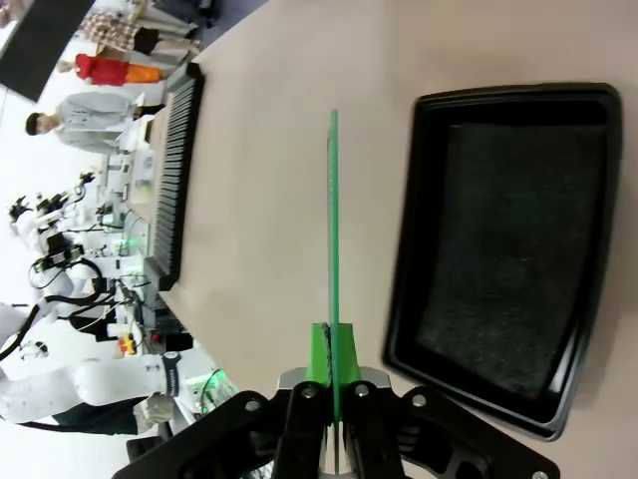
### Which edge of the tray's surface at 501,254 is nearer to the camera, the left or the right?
Right

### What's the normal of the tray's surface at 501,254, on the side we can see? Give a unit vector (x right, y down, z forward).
[-0.78, -0.05, -0.62]

